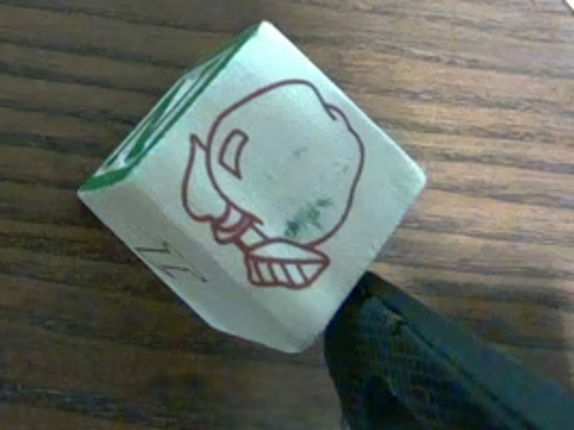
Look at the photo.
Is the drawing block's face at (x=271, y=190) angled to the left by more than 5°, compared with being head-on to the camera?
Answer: Nope
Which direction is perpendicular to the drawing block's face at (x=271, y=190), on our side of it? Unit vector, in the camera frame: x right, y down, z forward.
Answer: (0.44, 0.01, -0.90)
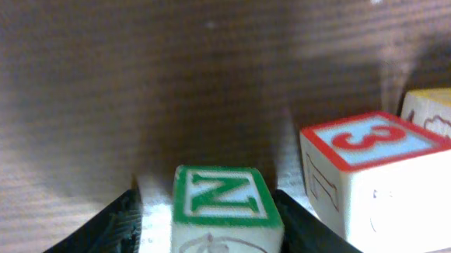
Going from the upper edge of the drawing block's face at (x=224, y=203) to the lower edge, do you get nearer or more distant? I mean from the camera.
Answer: Nearer
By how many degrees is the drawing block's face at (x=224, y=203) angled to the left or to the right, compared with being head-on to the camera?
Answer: 8° right
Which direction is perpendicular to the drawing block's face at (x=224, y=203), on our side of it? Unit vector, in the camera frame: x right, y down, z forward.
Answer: (0.09, -0.90, -0.43)
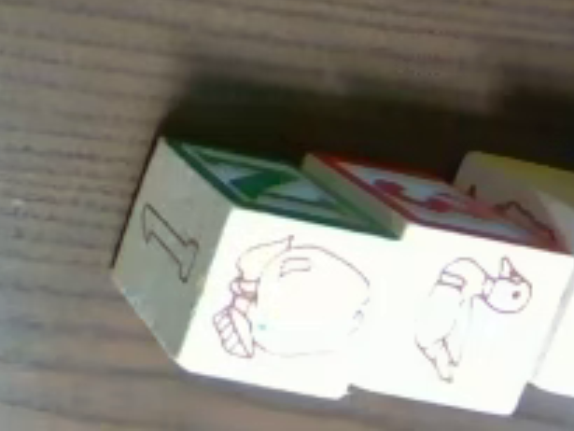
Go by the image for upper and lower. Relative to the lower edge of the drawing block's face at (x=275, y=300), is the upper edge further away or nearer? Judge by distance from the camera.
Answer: Nearer
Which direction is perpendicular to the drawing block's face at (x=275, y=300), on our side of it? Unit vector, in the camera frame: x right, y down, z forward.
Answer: (0.48, 0.42, -0.77)
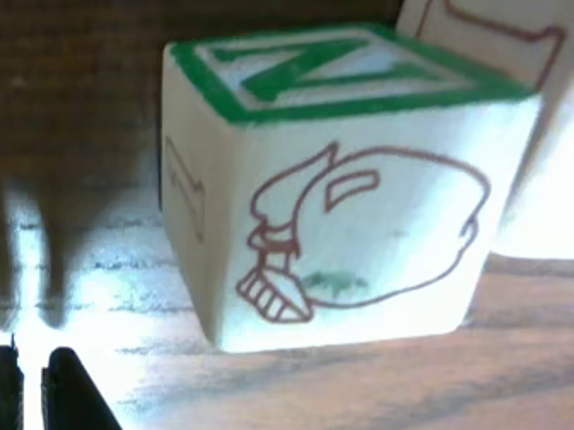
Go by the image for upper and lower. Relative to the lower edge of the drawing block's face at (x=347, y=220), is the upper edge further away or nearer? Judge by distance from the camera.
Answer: Nearer
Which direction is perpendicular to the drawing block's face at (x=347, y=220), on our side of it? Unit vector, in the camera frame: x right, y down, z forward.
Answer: (0.31, 0.52, -0.80)
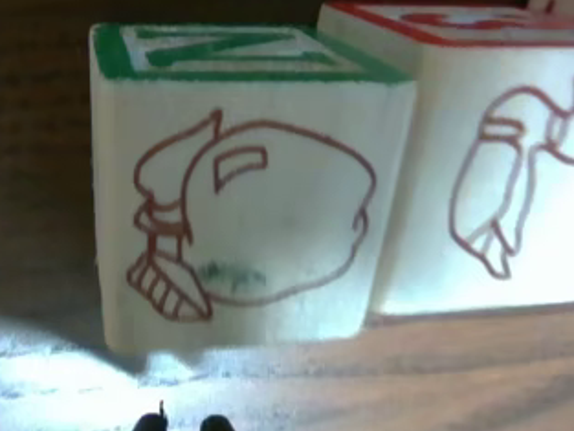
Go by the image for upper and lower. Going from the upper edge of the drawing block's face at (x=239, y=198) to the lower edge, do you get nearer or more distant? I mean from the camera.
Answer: More distant
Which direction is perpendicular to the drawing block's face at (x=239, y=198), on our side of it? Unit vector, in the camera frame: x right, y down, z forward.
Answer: (0.28, 0.46, -0.84)
